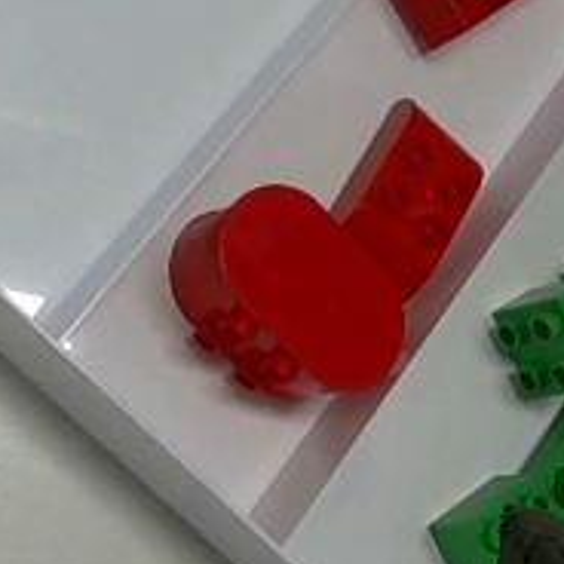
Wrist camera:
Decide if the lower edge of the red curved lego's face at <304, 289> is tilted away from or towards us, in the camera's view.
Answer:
towards
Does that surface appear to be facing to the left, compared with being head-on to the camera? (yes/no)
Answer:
no
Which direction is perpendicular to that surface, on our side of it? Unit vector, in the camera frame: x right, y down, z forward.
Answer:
[0.47, -0.16, -0.87]
